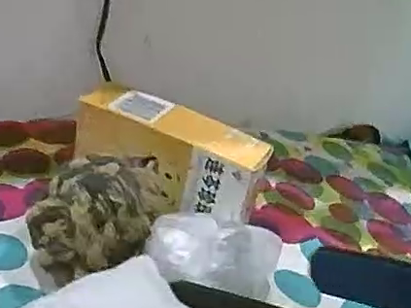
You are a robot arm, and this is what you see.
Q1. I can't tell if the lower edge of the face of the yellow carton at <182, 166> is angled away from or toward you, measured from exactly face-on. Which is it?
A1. Away.

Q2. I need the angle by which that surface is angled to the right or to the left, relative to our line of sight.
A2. 24 deg left.

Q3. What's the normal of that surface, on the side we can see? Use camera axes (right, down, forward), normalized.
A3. [-0.36, 0.30, -0.89]

